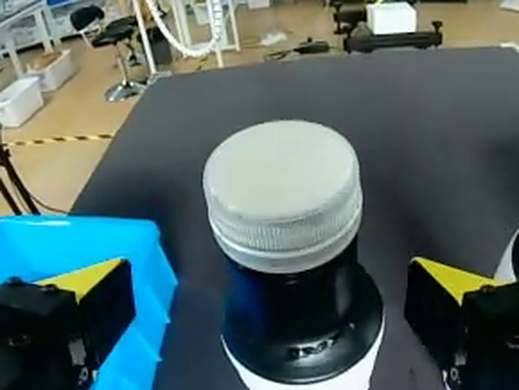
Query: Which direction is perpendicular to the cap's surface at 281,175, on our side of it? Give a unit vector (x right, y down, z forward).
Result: (-0.16, -0.69, -0.70)
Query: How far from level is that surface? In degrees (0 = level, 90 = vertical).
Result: 3 degrees
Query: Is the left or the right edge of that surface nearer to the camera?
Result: The right edge
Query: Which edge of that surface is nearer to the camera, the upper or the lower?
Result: The lower edge
